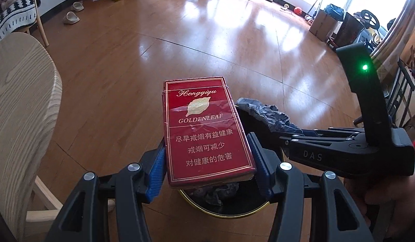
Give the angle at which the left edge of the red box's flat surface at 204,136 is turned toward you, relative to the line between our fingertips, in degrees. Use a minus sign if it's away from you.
2
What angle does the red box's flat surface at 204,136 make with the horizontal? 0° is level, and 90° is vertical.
10°
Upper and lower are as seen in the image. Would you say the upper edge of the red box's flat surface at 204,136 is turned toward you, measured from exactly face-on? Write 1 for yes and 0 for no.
0
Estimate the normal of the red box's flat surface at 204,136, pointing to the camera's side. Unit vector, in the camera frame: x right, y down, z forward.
(0.05, -0.58, -0.82)
